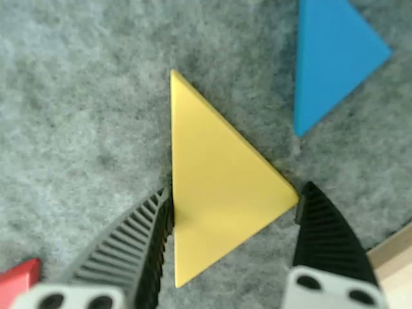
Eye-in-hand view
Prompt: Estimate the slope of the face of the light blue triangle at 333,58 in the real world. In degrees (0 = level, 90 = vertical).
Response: 3°

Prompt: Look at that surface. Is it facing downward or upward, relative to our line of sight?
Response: downward

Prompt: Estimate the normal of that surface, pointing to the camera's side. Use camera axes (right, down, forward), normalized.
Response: (0.02, 0.46, -0.89)

